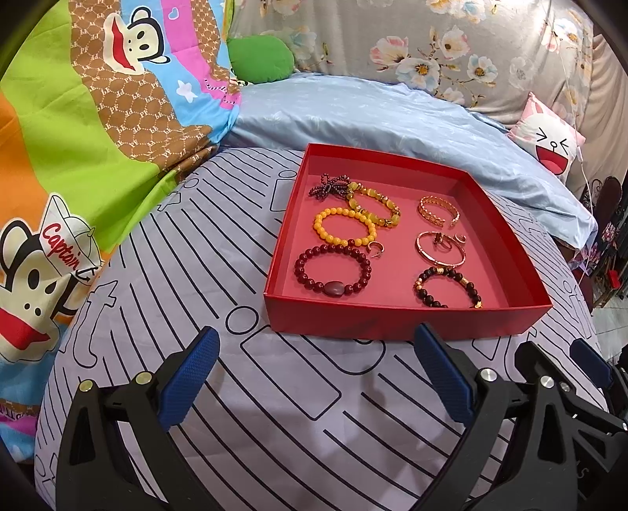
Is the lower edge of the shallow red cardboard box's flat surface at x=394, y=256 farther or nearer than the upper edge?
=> nearer
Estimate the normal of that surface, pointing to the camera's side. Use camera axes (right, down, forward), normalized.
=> [0.06, -0.68, -0.73]
